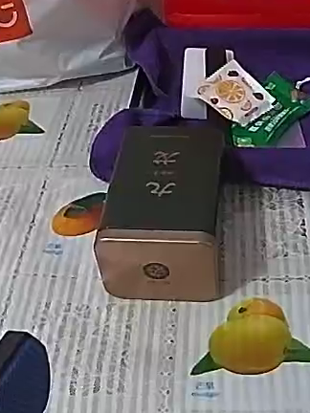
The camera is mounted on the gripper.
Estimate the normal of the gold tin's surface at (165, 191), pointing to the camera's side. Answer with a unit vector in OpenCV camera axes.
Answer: (-0.10, -0.70, -0.70)
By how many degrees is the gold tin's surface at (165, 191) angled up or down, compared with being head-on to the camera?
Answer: up by 46°
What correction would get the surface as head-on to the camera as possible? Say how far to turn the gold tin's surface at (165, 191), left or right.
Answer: turn it right by 8°
